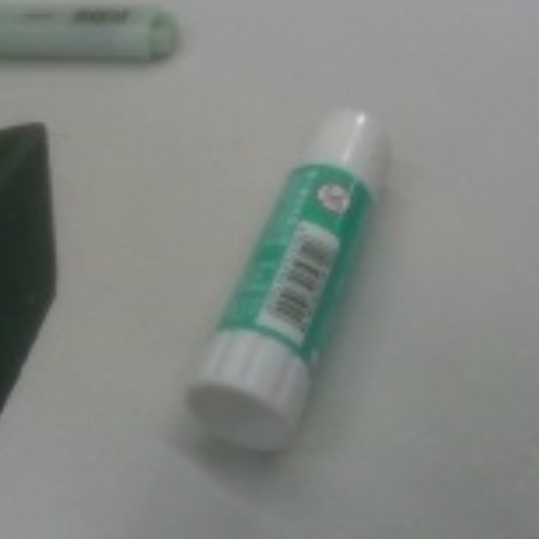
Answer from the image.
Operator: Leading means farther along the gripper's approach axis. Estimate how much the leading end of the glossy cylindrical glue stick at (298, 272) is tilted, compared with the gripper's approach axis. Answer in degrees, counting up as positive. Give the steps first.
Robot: Ends: upper (363, 114); lower (227, 440)
Axis, lower to upper (right, down, forward): x=0.34, y=-0.74, z=0.58
Fingers: x=-0.03, y=-0.49, z=0.87
Result: 24
